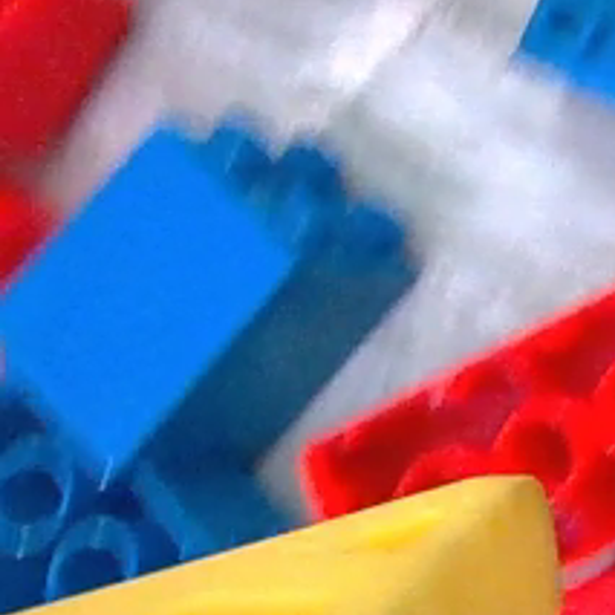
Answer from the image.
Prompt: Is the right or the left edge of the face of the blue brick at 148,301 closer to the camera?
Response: Right.

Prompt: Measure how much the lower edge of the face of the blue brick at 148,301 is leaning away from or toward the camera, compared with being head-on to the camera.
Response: 2 degrees toward.

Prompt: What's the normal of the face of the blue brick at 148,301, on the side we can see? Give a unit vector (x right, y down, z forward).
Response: (-0.57, -0.01, -0.82)

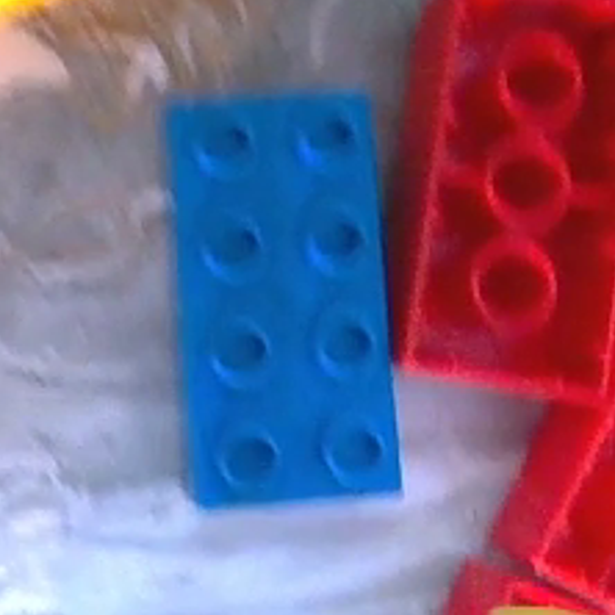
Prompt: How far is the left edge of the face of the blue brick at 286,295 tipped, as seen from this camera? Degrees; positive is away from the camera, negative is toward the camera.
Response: -11

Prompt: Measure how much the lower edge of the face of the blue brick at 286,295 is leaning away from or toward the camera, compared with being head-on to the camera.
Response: 3 degrees toward.

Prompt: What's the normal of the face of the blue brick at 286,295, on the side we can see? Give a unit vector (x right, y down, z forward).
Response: (0.20, -0.03, -0.98)

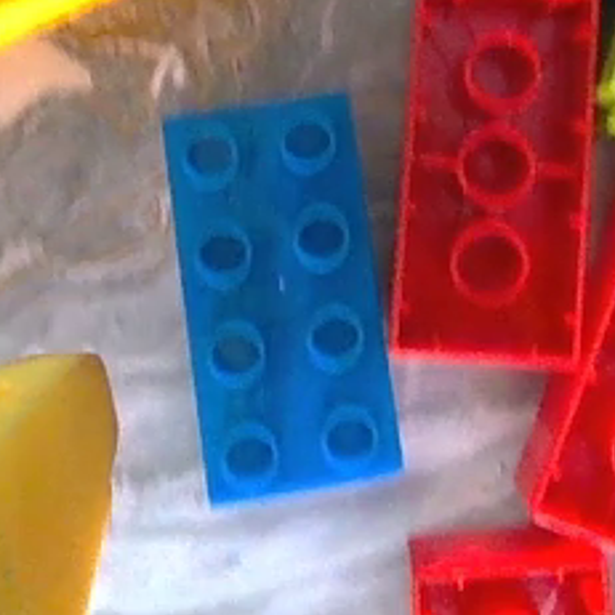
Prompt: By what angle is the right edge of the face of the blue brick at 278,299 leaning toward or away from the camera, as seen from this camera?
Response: 4 degrees toward.

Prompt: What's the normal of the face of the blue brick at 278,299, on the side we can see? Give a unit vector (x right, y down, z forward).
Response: (-0.04, 0.11, -0.99)

